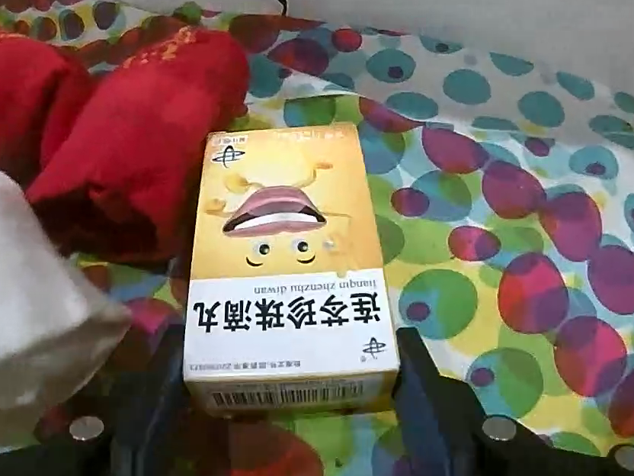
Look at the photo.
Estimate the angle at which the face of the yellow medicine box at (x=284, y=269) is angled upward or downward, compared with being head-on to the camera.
Up by 33°.
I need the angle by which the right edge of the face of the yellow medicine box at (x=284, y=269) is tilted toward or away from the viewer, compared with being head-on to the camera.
Toward by 3°.
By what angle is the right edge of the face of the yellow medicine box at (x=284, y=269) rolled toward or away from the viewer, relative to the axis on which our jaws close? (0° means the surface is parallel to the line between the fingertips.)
Toward by 3°.
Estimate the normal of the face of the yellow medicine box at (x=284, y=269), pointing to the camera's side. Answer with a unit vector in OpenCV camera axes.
x=0.00, y=-0.60, z=-0.80
